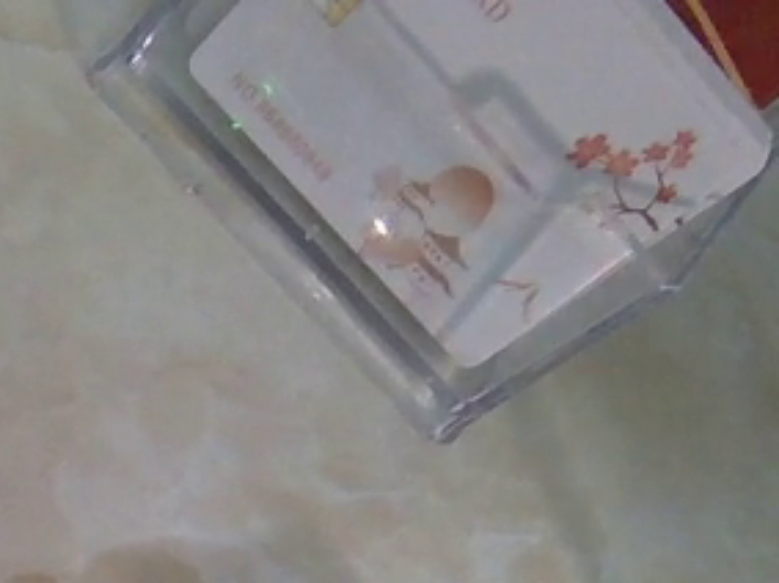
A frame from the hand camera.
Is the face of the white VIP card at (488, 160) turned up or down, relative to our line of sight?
down

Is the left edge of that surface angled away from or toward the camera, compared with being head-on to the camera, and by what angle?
toward by 6°

